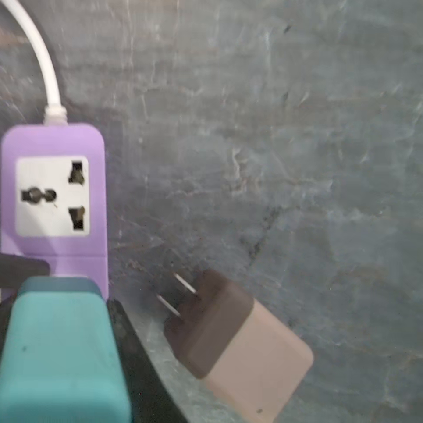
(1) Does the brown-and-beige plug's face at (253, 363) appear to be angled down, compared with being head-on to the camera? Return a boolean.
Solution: True
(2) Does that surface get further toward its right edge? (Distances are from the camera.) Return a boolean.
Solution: True
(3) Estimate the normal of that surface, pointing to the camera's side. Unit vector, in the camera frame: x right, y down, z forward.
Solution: x=0.41, y=0.09, z=-0.91
